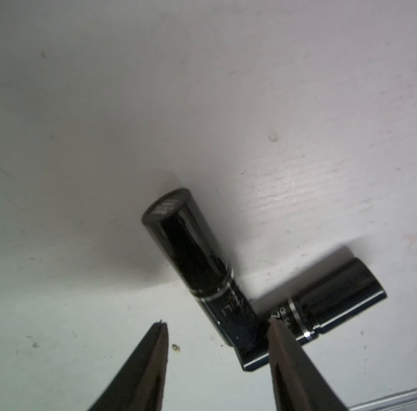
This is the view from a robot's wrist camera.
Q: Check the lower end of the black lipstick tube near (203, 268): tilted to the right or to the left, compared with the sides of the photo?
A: right
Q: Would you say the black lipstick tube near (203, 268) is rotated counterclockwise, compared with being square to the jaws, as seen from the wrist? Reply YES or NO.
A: YES
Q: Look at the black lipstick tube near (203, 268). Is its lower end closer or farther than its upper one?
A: farther
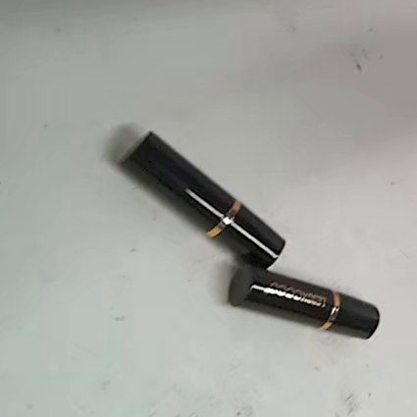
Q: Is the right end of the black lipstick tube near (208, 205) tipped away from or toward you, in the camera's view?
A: away
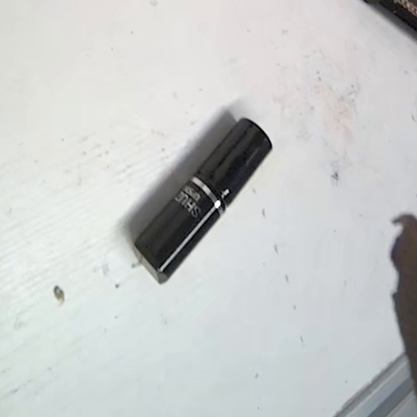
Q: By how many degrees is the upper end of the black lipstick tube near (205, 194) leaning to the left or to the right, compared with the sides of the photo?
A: right by 40°
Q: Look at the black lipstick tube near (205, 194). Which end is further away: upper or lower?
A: upper
